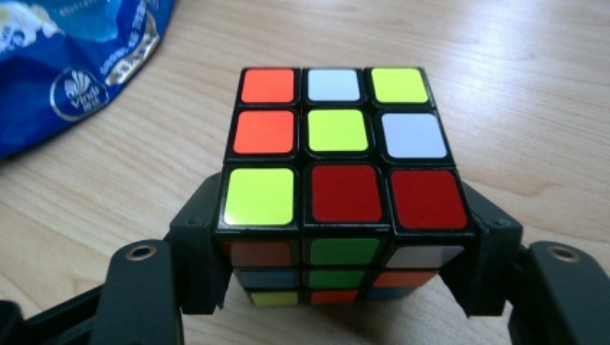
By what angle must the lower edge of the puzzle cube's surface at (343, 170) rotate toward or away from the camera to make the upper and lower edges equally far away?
Turn it 32° away from the camera
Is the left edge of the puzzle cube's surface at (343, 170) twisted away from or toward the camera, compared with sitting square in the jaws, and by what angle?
1° toward
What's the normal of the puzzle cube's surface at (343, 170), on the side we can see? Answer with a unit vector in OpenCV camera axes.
[0.02, -0.53, -0.85]
